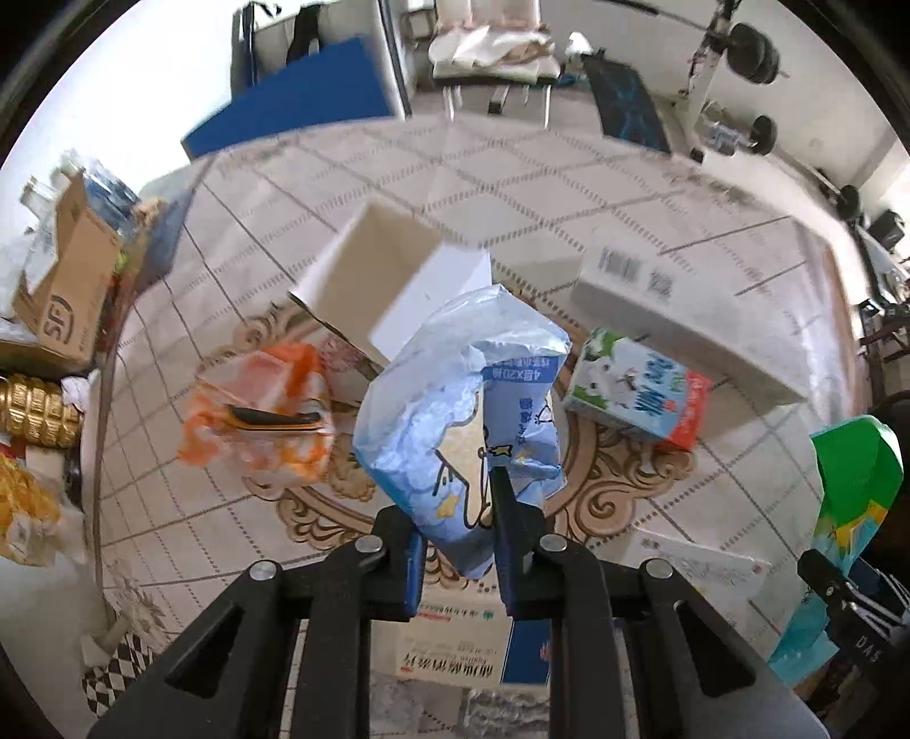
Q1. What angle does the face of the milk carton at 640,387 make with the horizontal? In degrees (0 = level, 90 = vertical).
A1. 1 deg.

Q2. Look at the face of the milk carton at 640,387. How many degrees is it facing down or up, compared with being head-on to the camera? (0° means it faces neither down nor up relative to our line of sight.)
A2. 14 deg up.

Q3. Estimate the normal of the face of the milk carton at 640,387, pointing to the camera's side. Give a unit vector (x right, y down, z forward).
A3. x=-0.11, y=-0.28, z=-0.95

